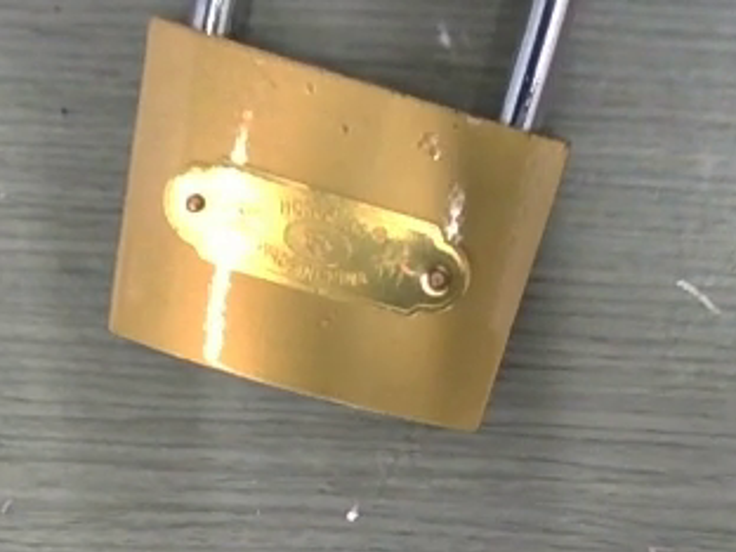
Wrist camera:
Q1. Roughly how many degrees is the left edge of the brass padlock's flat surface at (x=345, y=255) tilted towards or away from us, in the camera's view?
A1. 2 degrees away from us.

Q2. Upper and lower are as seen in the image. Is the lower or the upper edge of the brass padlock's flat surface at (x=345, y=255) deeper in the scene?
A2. The lower edge.

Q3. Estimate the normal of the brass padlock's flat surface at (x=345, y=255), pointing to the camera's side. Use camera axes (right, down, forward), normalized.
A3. (-0.02, 0.22, -0.97)

